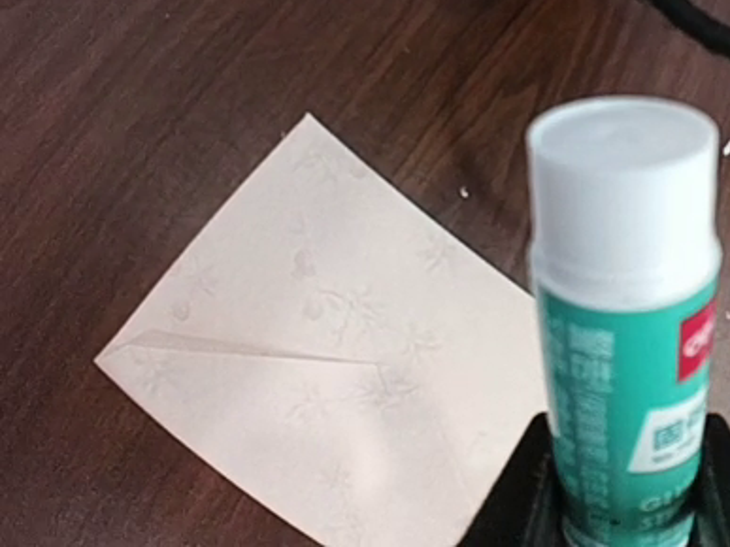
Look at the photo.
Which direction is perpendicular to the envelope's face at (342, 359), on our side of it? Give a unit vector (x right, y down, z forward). [0.09, -0.15, -0.98]
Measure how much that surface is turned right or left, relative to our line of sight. 3° right
